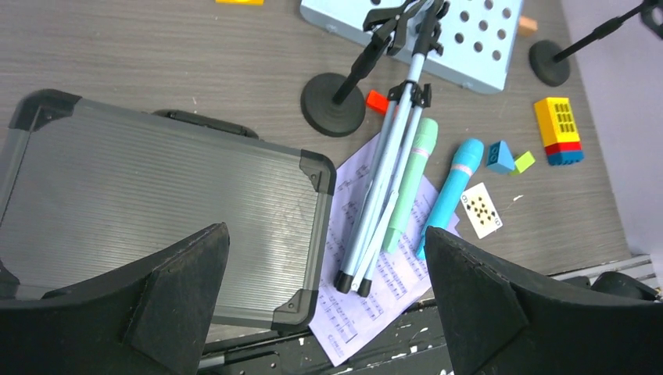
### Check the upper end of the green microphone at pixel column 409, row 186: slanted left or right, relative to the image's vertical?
Right

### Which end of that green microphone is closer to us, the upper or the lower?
The lower end

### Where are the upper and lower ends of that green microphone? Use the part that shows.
column 430, row 119 and column 388, row 252

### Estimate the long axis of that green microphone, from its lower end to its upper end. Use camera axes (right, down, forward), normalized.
[0.34, -0.91, 0.24]

